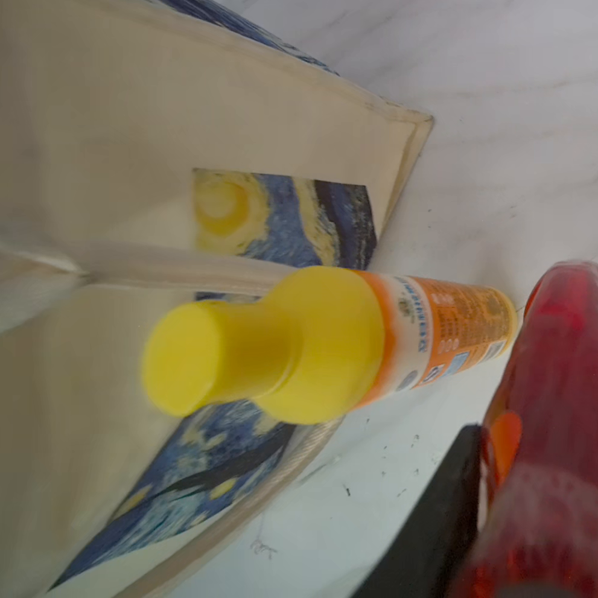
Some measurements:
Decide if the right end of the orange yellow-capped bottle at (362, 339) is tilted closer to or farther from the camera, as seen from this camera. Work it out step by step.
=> Ends: right (517, 318); left (142, 368)
Axis, left to right (right, down, forward): (0.77, 0.03, 0.63)
Result: farther from the camera
